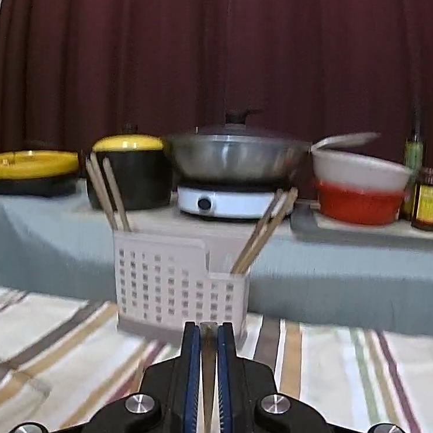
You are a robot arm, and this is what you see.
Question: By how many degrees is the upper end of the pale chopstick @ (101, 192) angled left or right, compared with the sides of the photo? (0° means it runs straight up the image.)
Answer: Left by 20 degrees.

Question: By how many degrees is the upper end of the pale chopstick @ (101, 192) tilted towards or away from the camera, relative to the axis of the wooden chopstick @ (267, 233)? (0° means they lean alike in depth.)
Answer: Away from the camera by 40 degrees.

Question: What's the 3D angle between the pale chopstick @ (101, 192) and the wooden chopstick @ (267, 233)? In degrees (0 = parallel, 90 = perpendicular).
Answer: 48 degrees.

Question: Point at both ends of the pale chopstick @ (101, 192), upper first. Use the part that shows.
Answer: (88, 154) and (115, 231)

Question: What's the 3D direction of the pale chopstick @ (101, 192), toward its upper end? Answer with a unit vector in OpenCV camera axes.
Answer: x=-0.29, y=-0.93, z=-0.23

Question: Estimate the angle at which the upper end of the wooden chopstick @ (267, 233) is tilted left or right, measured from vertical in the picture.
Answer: Right by 34 degrees.

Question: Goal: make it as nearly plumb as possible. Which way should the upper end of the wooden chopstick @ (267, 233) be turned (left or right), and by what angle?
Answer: Turn it left by 27 degrees.

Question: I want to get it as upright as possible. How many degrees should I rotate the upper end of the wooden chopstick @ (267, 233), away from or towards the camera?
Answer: Turn it away from the camera by 32 degrees.

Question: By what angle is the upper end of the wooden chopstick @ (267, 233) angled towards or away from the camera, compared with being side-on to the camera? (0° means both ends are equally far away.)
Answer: Towards the camera by 40 degrees.

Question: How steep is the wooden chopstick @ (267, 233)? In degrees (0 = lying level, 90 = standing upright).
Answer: 51 degrees.

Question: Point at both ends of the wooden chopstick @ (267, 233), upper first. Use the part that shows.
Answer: (297, 189) and (237, 276)

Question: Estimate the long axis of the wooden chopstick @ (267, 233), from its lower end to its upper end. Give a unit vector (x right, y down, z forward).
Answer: x=0.34, y=-0.67, z=-0.66

